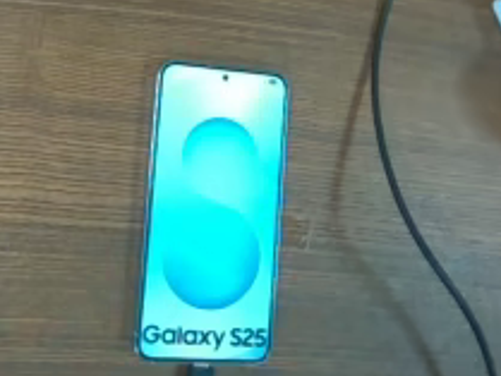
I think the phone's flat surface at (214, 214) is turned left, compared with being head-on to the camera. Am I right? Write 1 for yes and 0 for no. 0
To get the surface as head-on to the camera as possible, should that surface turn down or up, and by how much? turn it up by 4°
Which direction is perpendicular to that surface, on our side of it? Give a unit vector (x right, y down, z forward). [0.36, 0.04, -0.93]
